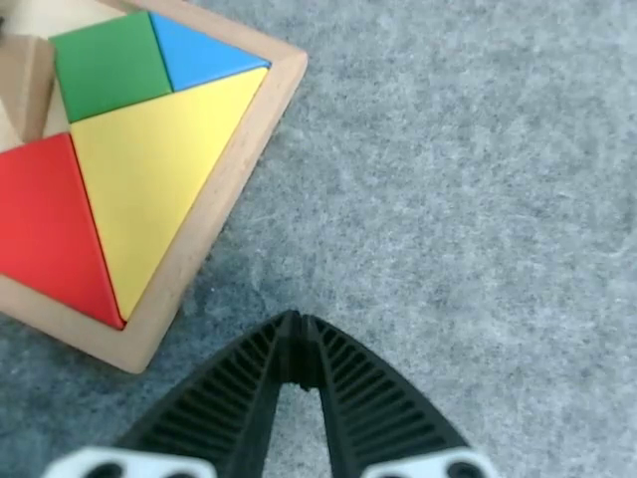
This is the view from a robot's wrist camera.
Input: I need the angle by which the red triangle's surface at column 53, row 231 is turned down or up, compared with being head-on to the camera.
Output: 16° up
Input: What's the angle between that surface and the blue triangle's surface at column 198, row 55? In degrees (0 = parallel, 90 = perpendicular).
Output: 2°
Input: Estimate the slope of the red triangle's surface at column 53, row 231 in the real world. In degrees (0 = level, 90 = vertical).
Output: 1°
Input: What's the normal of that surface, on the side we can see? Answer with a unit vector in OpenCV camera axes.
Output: [0.01, -0.24, -0.97]
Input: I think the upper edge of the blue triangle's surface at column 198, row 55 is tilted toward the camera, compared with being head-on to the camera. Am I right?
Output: no
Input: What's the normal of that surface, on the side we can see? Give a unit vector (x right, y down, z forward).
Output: [0.03, -0.27, -0.96]
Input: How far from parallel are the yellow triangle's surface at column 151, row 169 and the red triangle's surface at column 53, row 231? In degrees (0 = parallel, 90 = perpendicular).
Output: 2°
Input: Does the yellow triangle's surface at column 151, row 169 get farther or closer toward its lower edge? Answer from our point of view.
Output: closer
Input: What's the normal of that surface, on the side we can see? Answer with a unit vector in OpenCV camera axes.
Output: [0.04, -0.23, -0.97]
